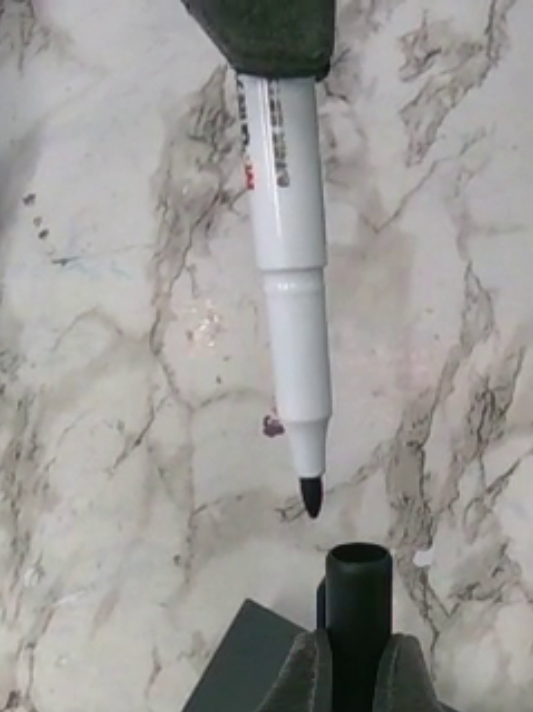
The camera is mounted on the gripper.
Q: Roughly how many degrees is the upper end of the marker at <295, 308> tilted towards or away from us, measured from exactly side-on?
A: towards by 6°
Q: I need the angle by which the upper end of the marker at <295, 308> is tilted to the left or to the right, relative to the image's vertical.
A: left by 5°
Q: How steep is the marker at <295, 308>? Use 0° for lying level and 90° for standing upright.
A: 36°
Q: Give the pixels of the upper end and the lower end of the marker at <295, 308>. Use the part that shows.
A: <276, 73> and <313, 516>
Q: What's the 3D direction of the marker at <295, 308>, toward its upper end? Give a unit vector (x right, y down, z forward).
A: x=-0.08, y=-0.98, z=-0.15
